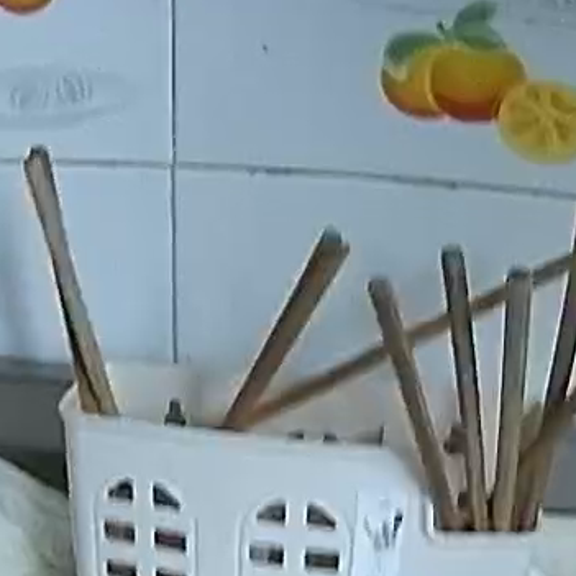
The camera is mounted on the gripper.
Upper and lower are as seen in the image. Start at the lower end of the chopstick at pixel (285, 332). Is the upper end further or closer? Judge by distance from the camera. Closer.
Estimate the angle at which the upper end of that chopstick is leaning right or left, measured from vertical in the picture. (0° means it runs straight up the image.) Right by 30°.
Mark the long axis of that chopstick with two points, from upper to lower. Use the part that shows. (341, 233) and (228, 431)
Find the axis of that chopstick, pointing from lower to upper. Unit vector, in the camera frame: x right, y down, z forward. x=0.42, y=-0.76, z=-0.49
